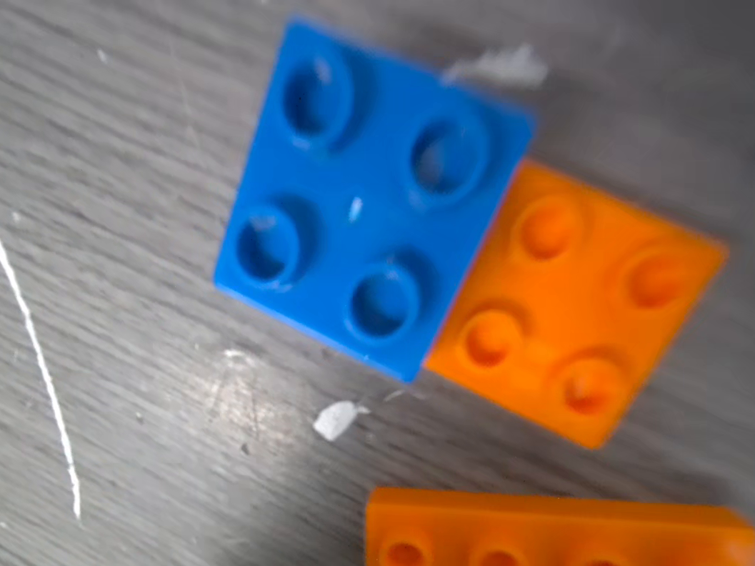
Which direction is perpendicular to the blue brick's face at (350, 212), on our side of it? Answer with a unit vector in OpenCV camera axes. x=-0.06, y=-0.02, z=-1.00
